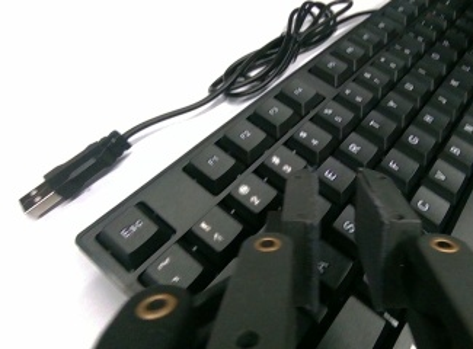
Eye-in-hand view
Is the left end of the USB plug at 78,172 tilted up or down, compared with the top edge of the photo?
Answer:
down
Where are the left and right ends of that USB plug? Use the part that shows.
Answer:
25,213 and 124,137
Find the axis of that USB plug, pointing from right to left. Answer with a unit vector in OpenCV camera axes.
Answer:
(-0.67, 0.69, -0.27)
